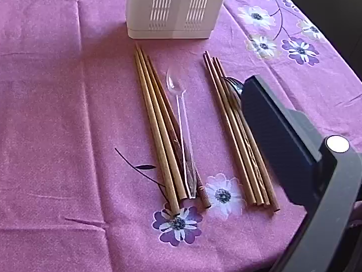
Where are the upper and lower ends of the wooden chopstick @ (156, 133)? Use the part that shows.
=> (135, 50) and (176, 214)
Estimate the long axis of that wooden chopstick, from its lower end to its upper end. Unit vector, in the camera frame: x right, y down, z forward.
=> [-0.26, -0.84, 0.48]
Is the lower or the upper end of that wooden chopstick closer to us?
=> lower
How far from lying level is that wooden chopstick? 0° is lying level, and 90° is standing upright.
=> 1°
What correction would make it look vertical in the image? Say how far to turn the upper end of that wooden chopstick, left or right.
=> turn it 14° right
